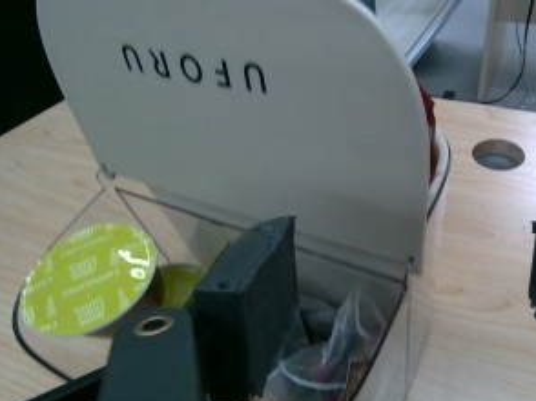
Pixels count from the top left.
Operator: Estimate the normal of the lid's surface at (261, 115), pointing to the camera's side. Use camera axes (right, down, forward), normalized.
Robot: x=-0.56, y=0.57, z=-0.60
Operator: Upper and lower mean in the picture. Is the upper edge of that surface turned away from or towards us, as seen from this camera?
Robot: Towards us
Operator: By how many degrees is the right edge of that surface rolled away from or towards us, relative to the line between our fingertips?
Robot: Towards us by 22°
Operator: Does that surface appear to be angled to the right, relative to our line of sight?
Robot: Nope
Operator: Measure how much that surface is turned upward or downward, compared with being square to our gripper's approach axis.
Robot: Downward by 23°
